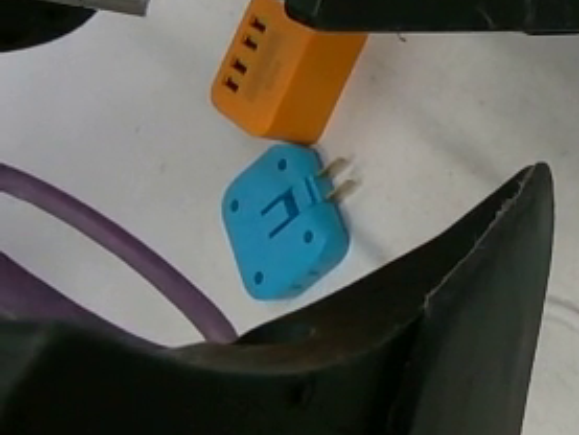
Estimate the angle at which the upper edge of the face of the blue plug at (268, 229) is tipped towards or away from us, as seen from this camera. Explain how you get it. Normal (right, down, forward): [-0.75, -0.06, -0.66]
Result: 5° away from us.
